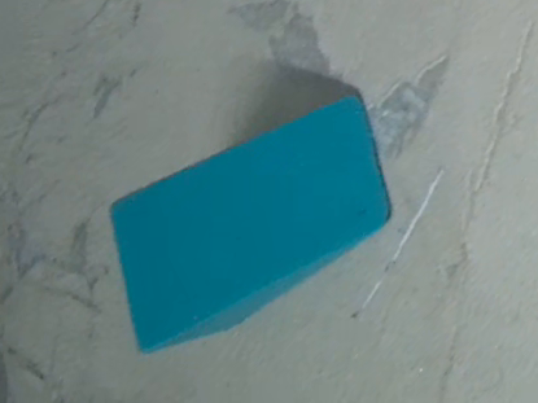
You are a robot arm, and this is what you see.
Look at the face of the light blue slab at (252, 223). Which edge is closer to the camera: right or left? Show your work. Normal (right, down, forward): [-0.30, -0.05, -0.95]
Result: right
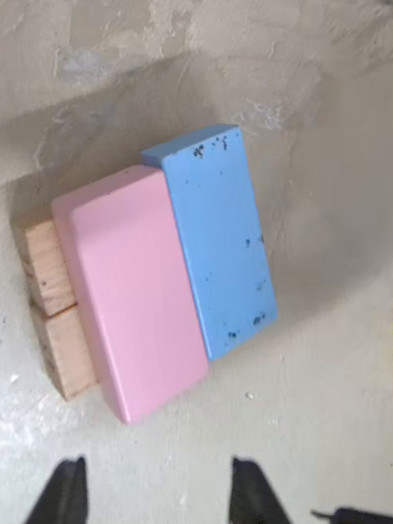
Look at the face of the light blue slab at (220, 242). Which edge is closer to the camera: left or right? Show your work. Normal (right, down, forward): [0.56, 0.23, -0.80]
Result: left
